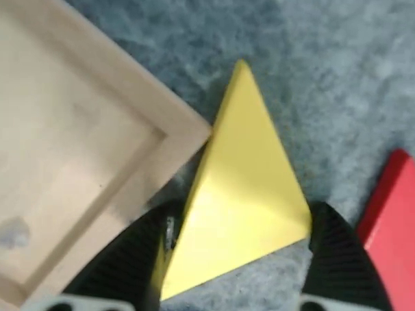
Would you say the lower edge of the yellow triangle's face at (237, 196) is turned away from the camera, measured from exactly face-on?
yes

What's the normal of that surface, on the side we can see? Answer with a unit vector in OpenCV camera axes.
(0.03, 0.40, -0.91)

